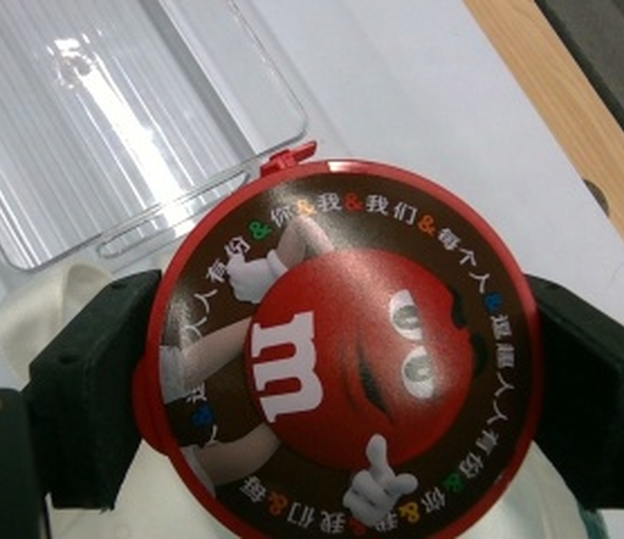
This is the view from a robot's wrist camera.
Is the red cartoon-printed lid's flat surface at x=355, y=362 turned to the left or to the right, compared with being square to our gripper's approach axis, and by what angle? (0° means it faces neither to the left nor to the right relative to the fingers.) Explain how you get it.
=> Normal (right, down, forward): [0.09, -0.05, -0.99]
Fingers: [-0.05, -0.31, 0.95]
Result: Right by 2 deg
